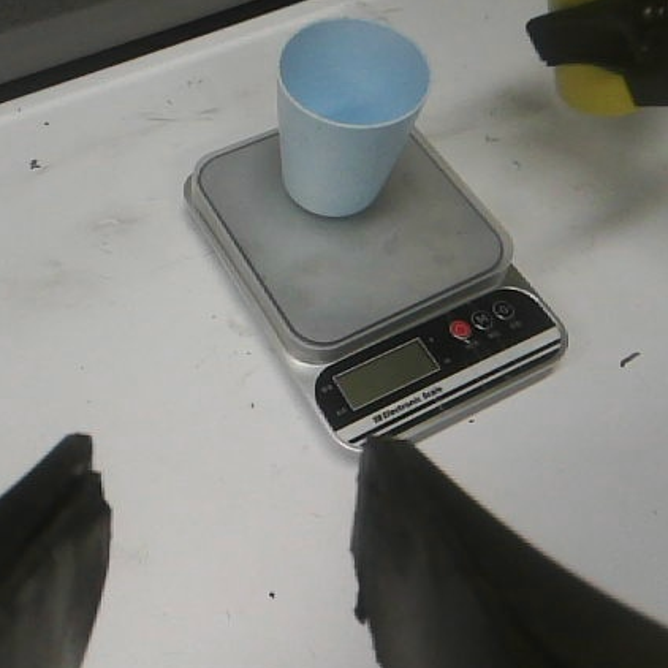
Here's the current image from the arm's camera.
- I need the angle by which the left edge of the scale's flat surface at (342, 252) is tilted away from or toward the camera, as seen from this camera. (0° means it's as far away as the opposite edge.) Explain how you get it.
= Normal (right, down, forward): x=0.15, y=-0.48, z=-0.86
Result: 11° toward.
